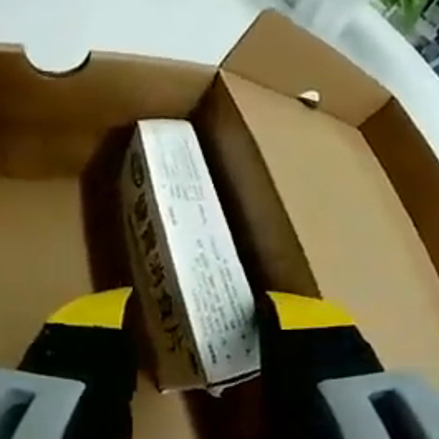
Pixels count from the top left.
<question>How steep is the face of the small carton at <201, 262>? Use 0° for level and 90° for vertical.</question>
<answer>3°.</answer>
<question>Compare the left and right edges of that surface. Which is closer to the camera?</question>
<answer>Left.</answer>
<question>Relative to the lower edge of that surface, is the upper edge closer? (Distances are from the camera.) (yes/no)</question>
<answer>No.</answer>
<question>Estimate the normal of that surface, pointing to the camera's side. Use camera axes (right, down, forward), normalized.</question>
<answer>[0.39, -0.47, -0.79]</answer>
